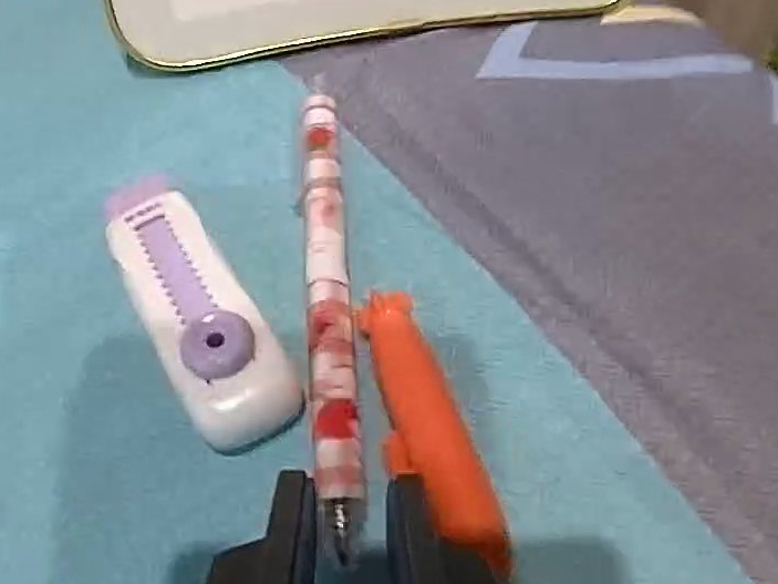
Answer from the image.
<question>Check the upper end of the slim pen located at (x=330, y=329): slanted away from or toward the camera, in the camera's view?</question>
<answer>Away</answer>
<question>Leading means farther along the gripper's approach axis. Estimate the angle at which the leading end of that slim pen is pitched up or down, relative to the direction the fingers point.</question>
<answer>Up by 41 degrees</answer>
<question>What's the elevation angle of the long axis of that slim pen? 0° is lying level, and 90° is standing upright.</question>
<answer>1 degree</answer>
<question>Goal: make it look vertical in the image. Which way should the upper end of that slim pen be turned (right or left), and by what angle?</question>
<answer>Turn it right by 4 degrees</answer>
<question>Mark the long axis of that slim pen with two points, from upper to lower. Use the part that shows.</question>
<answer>(x=315, y=93) and (x=348, y=564)</answer>
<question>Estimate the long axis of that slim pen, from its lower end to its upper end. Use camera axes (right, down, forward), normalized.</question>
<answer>(-0.11, -0.81, 0.58)</answer>
